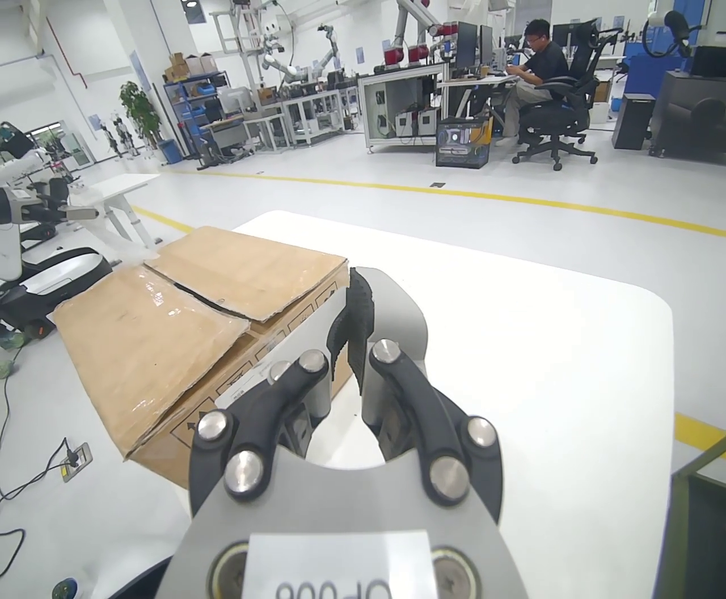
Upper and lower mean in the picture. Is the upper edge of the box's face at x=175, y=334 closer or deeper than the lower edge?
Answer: deeper
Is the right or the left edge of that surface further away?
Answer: left
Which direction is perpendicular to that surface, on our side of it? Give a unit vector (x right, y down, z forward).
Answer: (-0.13, -0.73, -0.67)
